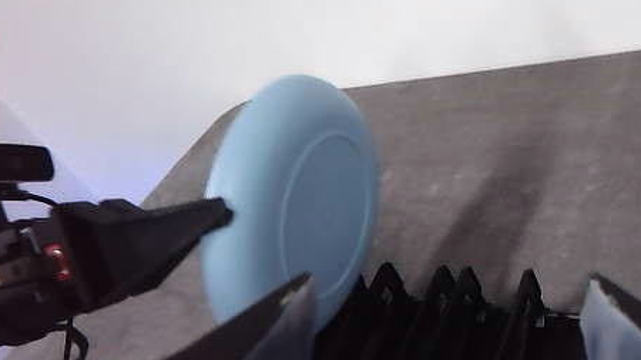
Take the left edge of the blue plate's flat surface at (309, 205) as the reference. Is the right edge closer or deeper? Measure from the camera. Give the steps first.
Normal (right, down, forward): (0.80, 0.14, -0.59)
Result: deeper
